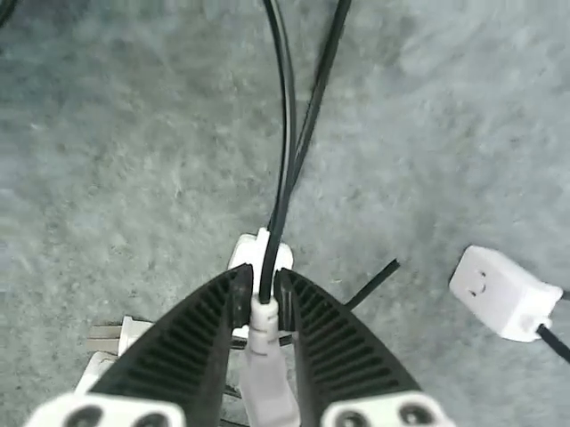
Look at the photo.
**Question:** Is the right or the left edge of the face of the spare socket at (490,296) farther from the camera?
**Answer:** The left edge.

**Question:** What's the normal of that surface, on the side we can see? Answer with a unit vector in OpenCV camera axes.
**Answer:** x=-0.94, y=-0.24, z=-0.25

